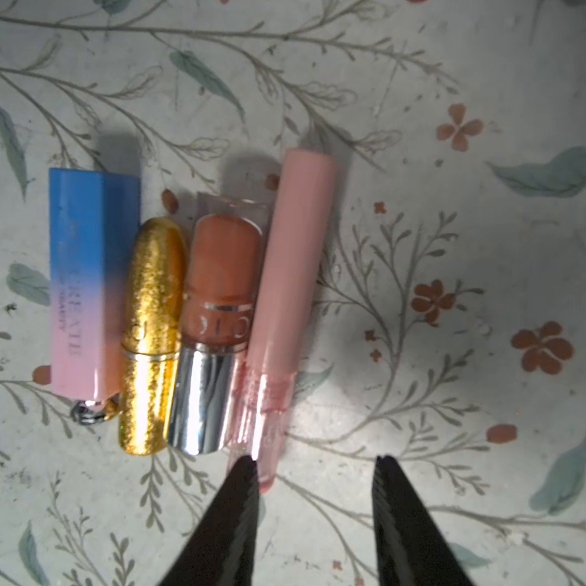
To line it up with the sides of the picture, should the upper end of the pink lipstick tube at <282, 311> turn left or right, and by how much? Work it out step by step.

Ends: upper <315, 152>; lower <246, 489>
Result: Turn it left by 12°

